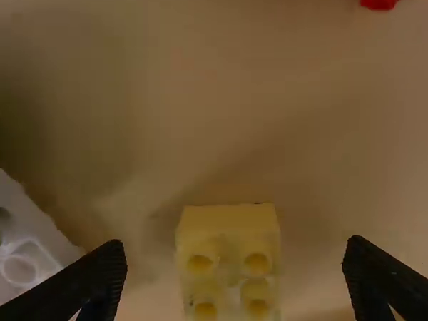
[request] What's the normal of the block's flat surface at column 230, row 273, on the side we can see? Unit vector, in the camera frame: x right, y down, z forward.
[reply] x=-0.10, y=0.19, z=-0.98
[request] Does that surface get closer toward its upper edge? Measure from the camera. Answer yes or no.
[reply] yes
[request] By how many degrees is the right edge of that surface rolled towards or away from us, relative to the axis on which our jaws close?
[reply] 2 deg towards us
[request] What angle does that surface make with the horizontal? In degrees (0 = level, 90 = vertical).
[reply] 5 deg
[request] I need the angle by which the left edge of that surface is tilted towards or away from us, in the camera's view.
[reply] 3 deg away from us
